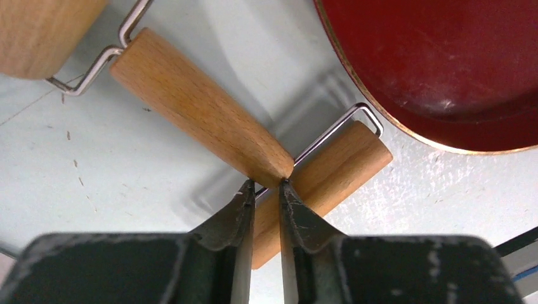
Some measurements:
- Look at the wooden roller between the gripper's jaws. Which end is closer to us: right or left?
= Left
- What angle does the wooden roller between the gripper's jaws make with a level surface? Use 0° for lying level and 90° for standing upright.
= 0 degrees
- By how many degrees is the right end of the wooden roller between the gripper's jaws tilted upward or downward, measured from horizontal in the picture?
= Down by 38 degrees
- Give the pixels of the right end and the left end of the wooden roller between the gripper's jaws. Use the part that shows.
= (x=287, y=177) and (x=124, y=49)
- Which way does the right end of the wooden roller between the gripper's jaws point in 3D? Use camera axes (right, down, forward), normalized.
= (0.67, 0.55, 0.50)
